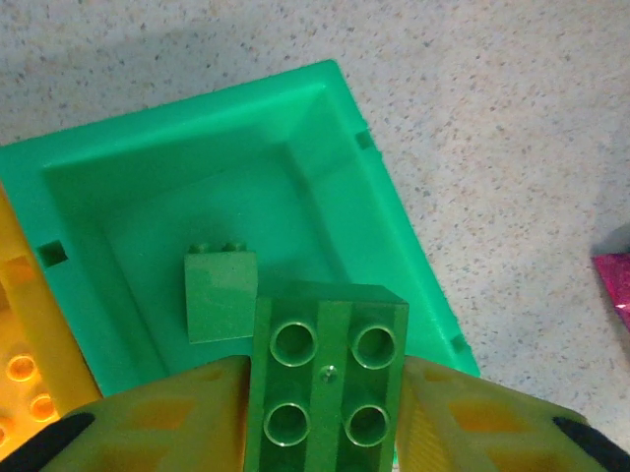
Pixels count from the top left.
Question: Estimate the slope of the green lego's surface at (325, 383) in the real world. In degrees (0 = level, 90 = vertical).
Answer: 17 degrees

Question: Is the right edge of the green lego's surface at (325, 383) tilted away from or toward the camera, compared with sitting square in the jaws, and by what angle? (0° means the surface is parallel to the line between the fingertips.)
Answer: away by 8 degrees

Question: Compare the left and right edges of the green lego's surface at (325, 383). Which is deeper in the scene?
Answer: right

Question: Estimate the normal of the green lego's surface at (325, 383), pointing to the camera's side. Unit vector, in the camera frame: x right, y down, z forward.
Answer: [0.11, 0.06, -0.99]

